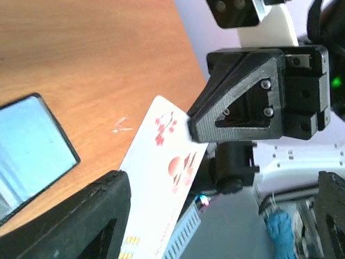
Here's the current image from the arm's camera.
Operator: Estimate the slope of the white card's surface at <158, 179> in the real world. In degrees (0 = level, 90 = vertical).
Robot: 25°.
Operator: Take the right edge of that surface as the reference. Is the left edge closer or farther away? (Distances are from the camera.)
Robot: Closer.
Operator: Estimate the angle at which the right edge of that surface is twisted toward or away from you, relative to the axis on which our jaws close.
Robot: 53° away from me.
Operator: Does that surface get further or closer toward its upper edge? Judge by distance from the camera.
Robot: Closer.
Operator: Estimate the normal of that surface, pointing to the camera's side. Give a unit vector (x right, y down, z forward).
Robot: [0.67, 0.14, -0.73]
